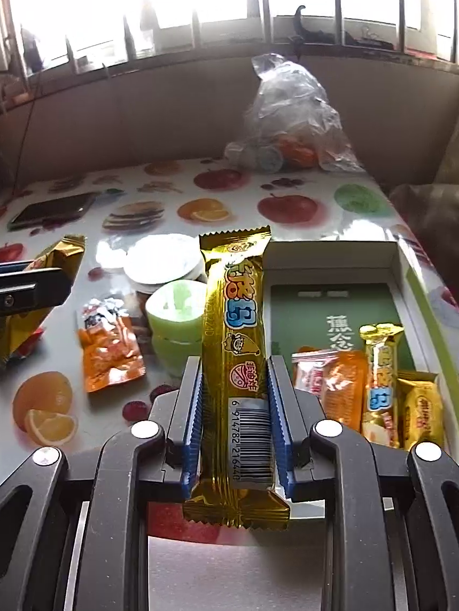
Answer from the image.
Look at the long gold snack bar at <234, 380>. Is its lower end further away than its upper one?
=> nope
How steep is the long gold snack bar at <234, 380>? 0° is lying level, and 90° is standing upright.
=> 11 deg
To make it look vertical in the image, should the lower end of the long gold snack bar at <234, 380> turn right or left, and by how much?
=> turn it left by 1 deg
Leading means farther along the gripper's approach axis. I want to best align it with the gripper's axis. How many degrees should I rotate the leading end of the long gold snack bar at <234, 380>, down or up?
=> turn it down by 37 deg
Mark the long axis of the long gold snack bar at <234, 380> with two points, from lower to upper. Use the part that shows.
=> <236, 530> and <232, 227>
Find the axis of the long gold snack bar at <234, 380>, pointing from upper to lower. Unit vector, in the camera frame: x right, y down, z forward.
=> [0.00, 0.83, -0.55]
